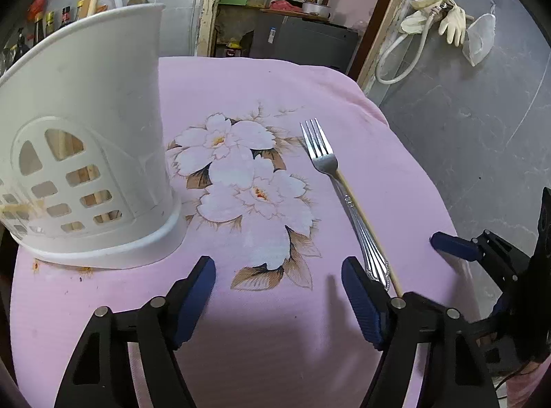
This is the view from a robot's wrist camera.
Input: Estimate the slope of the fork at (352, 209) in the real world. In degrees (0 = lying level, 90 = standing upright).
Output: 0°.
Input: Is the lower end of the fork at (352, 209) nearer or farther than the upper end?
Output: Nearer.
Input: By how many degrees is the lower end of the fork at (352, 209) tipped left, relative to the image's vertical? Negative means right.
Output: -26
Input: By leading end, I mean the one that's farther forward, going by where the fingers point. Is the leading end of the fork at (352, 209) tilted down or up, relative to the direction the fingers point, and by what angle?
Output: 42° up.
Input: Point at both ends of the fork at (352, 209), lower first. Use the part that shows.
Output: (391, 301) and (303, 121)
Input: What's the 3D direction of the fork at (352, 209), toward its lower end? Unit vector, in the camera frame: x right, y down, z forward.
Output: x=0.26, y=0.81, z=-0.52
